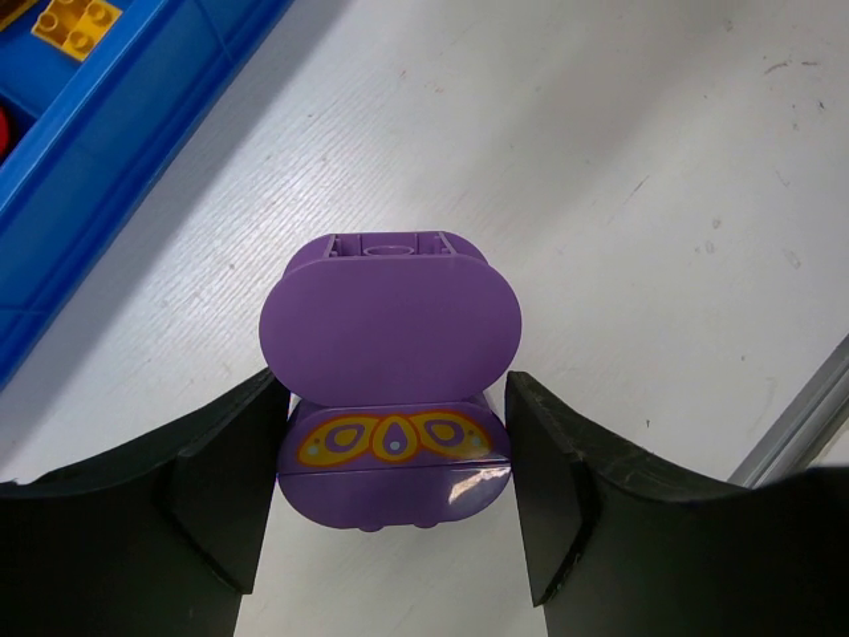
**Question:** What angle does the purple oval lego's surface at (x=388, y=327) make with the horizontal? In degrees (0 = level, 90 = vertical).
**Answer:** 21°

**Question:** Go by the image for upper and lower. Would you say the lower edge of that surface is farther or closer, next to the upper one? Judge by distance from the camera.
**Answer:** farther

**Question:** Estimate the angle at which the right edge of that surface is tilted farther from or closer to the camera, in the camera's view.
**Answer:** farther by 2°

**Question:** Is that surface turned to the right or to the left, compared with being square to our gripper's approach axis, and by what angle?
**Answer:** right by 6°

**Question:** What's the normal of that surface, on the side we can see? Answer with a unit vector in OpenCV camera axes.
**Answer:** [0.10, 0.34, -0.93]

